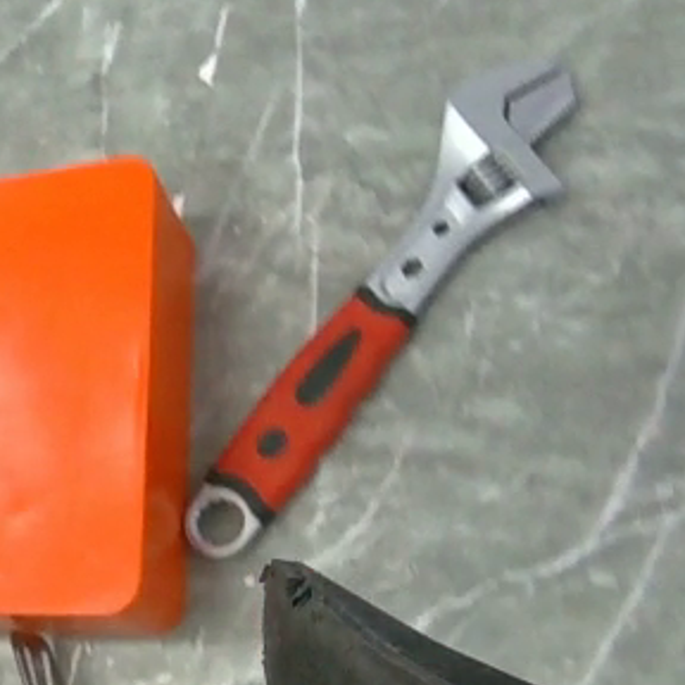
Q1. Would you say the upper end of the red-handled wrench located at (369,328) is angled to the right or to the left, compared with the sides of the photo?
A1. right

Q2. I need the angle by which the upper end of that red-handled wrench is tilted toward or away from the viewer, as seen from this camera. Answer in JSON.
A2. {"direction": "away", "degrees": 18}

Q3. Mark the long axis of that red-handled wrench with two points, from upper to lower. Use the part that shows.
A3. (567,69) and (199,551)

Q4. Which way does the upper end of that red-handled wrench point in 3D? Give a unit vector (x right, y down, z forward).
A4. (0.56, -0.78, 0.27)

